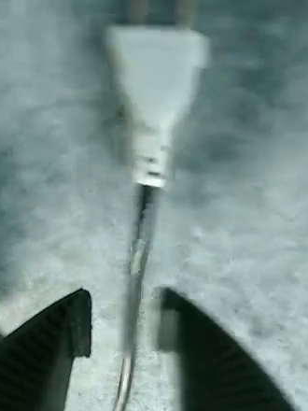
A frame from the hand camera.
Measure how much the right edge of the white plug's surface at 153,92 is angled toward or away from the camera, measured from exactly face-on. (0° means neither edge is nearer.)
toward by 3 degrees

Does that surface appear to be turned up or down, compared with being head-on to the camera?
down

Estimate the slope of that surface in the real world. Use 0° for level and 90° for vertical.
0 degrees

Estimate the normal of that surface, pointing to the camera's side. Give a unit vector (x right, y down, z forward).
x=-0.05, y=0.43, z=-0.90

